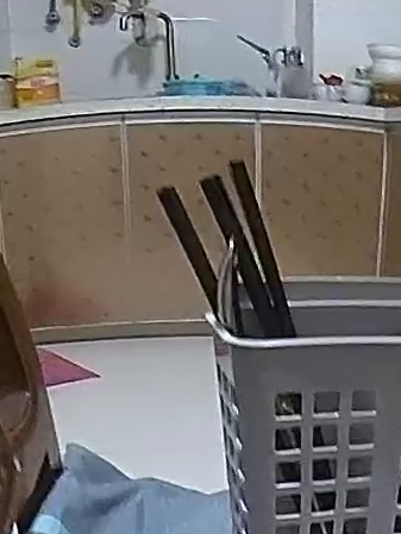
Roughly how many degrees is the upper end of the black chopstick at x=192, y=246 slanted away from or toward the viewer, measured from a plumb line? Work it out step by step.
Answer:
Ends: upper x=163, y=186; lower x=220, y=308
Axis, lower to upper (right, down, forward): x=-0.37, y=-0.91, z=0.20
Up: x=-0.05, y=-0.98, z=-0.18
Result: Away by 23°.
